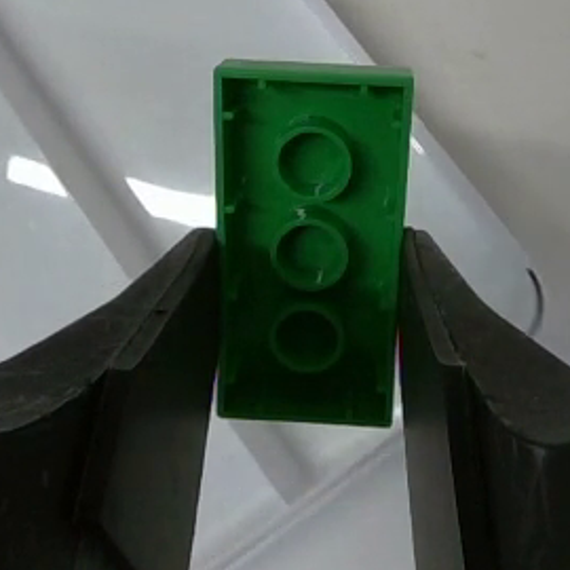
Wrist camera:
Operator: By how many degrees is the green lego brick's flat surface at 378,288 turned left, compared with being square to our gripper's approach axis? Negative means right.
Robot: -3
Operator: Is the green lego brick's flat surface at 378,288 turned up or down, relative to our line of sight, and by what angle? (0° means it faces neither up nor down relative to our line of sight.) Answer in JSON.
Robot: {"direction": "down", "degrees": 22}
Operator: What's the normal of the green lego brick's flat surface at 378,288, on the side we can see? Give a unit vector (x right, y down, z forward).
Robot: x=-0.04, y=0.36, z=-0.93
